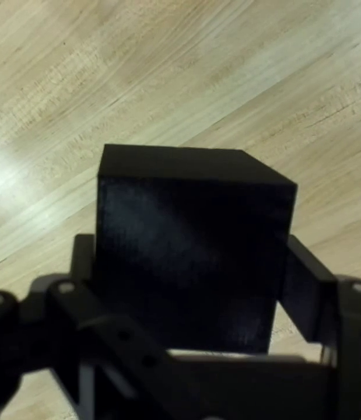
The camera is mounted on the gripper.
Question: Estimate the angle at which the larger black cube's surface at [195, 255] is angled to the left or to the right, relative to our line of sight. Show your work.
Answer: Normal (right, down, forward): (0.14, 0.28, -0.95)
Result: To the right by 11 degrees.

